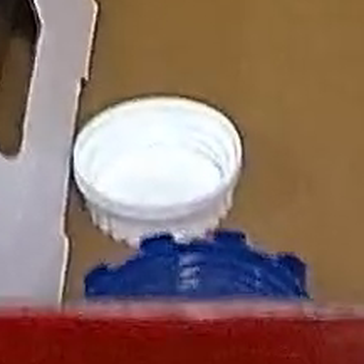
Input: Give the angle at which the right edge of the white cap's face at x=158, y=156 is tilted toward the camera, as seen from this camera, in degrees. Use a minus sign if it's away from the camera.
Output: 4
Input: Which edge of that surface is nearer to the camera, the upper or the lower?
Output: The lower edge.
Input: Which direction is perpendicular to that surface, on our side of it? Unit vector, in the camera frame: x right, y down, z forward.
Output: (-0.04, -0.68, -0.73)
